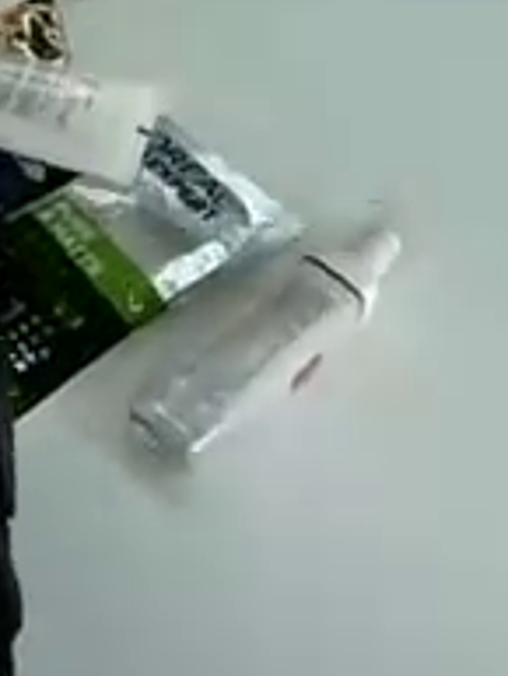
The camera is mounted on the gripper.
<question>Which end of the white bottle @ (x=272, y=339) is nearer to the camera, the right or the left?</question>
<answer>left</answer>
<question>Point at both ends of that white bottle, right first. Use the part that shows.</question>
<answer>(x=393, y=232) and (x=147, y=440)</answer>
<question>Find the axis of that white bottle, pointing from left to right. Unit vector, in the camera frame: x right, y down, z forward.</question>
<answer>x=0.70, y=-0.60, z=0.38</answer>
